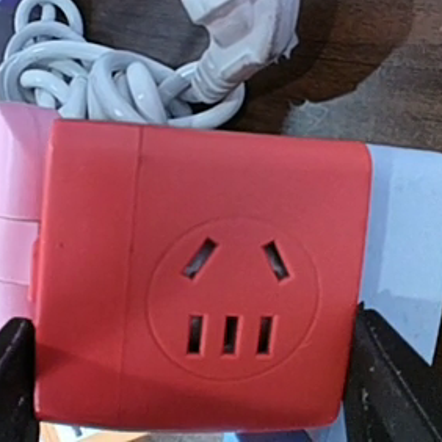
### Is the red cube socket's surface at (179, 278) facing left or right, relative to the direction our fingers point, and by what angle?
10° right

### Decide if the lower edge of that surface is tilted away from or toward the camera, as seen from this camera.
away

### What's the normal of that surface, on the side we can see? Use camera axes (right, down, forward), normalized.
[0.21, 0.13, -0.97]

